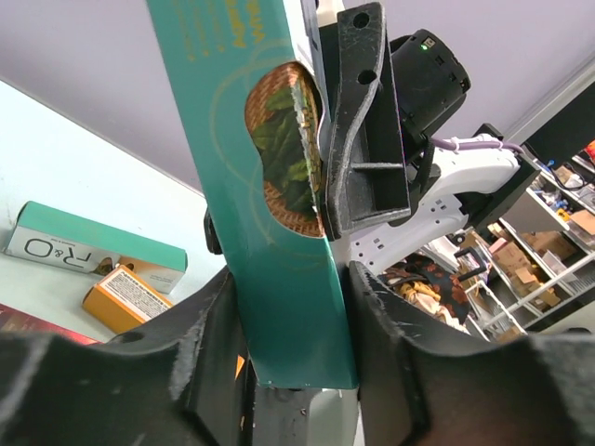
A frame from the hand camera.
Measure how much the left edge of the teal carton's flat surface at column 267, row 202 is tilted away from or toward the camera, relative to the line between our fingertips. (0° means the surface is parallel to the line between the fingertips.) away by 11 deg
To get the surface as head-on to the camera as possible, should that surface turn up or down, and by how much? turn it up by 12 deg
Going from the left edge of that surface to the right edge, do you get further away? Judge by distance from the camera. no
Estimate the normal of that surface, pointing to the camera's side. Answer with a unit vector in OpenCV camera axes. x=-0.21, y=0.25, z=-0.94
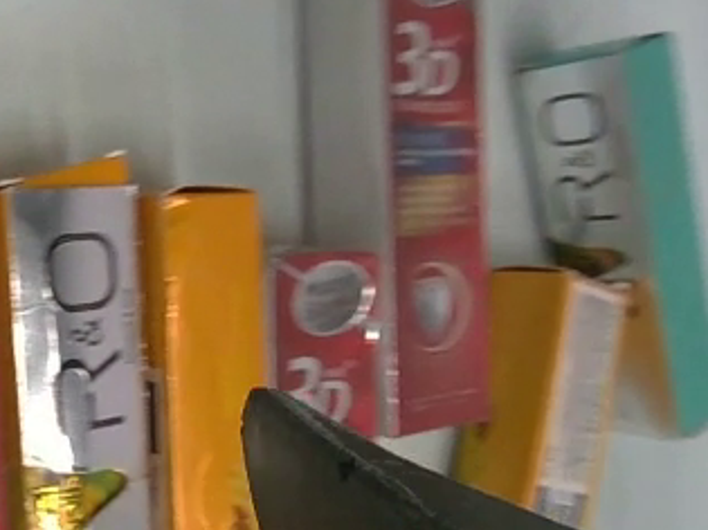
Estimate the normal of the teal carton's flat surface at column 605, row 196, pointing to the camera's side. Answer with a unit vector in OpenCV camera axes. x=-0.64, y=0.32, z=-0.70
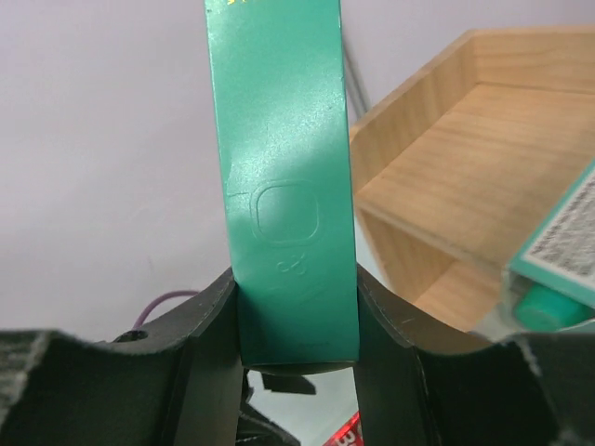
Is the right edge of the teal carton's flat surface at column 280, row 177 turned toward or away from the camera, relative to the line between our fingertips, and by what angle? 0 deg
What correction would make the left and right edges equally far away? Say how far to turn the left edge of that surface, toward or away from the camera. turn it toward the camera by 4 deg
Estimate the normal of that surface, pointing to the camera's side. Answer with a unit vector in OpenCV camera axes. x=-0.02, y=0.10, z=-1.00
